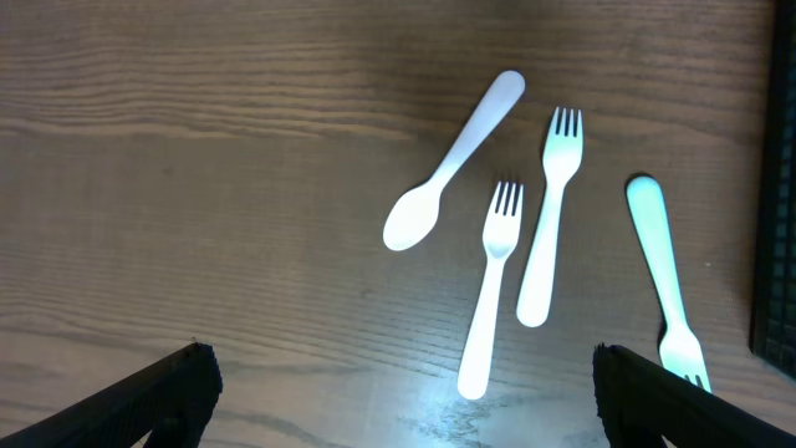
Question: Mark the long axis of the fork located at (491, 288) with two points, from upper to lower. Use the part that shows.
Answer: (511, 182) and (469, 399)

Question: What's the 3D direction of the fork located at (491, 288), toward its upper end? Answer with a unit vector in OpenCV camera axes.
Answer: [0.19, -0.98, -0.02]

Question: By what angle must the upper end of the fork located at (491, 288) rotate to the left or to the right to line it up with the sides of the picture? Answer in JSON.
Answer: {"turn": "left", "degrees": 11}

